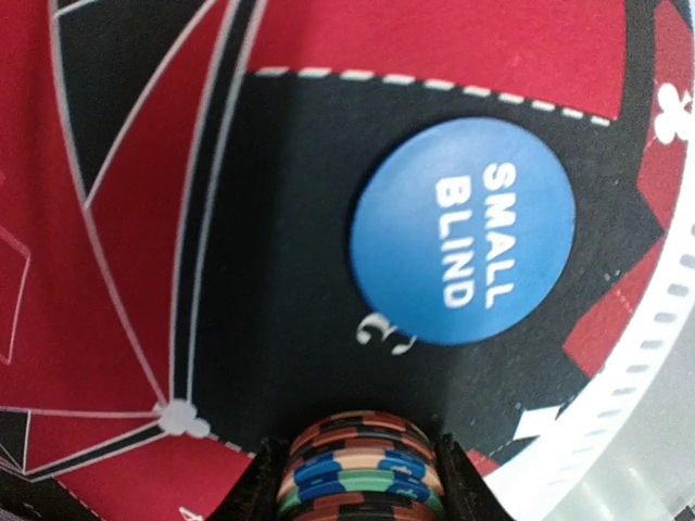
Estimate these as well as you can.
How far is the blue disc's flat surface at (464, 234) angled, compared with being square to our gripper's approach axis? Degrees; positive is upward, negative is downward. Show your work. Normal (right, down, forward): (0.04, 0.38, -0.92)
Fingers: (0.04, -0.39, 0.92)
Result: 0
